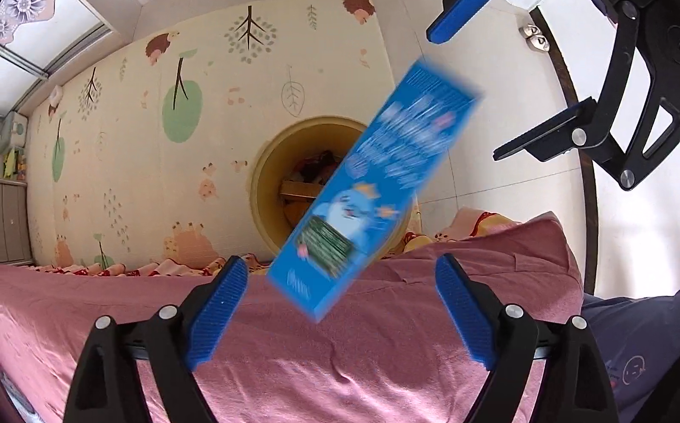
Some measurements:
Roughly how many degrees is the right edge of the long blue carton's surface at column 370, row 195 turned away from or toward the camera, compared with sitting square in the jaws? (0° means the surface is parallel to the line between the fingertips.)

toward by 24 deg

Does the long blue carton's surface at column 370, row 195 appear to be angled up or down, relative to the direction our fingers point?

up

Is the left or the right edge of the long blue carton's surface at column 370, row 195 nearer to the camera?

right

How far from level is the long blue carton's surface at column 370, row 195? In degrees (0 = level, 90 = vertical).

29 deg

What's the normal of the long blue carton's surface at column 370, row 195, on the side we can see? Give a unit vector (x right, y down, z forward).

[-0.40, 0.08, -0.91]

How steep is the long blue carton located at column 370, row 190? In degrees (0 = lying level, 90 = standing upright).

20 deg

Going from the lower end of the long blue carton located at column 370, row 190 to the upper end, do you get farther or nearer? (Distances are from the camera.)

nearer

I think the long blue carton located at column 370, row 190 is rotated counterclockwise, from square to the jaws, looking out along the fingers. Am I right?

no

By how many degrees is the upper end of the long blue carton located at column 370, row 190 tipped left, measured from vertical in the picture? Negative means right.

-35

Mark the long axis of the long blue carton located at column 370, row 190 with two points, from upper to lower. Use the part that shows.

column 446, row 75 and column 289, row 302

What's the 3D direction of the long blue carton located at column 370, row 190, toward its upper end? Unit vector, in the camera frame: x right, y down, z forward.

[0.54, -0.79, -0.30]

